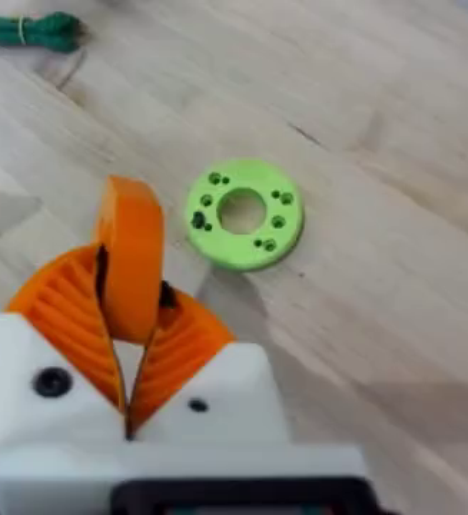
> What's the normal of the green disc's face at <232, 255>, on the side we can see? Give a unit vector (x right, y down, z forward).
[-0.09, -0.19, -0.98]
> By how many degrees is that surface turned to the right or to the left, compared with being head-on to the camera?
5 degrees left
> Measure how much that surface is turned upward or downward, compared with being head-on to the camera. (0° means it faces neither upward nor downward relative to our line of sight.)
11 degrees up
